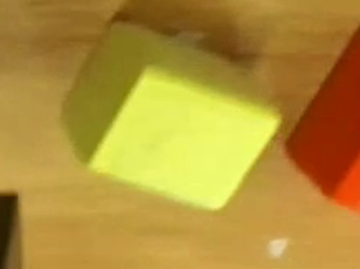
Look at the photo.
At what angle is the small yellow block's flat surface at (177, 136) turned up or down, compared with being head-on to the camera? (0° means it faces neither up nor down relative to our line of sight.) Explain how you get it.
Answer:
Normal (right, down, forward): x=0.10, y=0.65, z=-0.75
Result: Down by 41°
